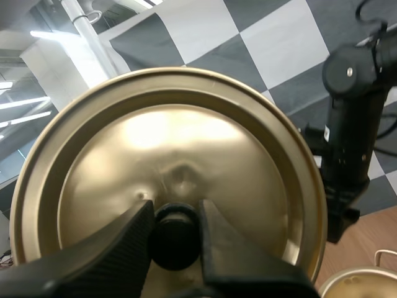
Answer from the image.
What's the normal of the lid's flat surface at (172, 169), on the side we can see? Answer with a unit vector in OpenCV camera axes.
x=0.05, y=-0.06, z=-1.00

